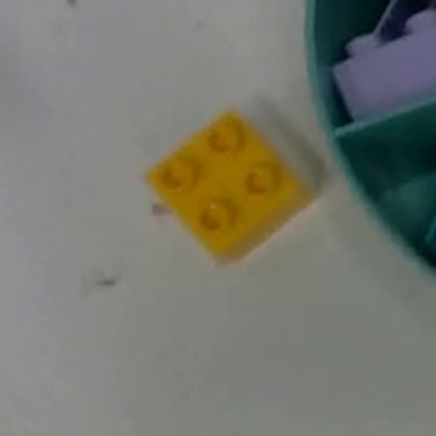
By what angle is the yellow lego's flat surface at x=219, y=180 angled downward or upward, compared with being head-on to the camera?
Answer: Up by 12 degrees.
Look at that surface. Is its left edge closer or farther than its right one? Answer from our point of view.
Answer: Farther.
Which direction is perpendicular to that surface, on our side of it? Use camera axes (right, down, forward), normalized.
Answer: x=-0.29, y=-0.17, z=-0.94
